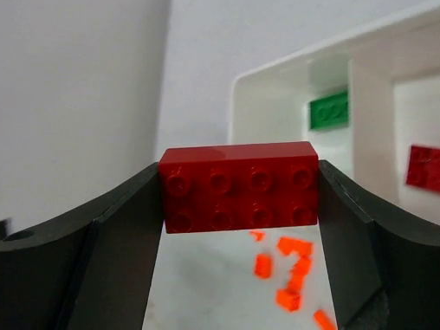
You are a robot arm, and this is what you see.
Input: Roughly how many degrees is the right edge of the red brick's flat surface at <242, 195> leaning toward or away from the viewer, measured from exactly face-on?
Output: 0 degrees.
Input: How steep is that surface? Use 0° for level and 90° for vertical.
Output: 56 degrees.
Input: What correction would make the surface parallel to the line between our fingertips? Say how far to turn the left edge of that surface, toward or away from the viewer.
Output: Turn it away from the viewer by 2 degrees.
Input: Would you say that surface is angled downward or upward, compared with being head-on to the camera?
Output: Down.
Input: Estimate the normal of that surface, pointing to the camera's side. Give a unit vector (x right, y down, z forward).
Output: [-0.06, 0.27, -0.96]
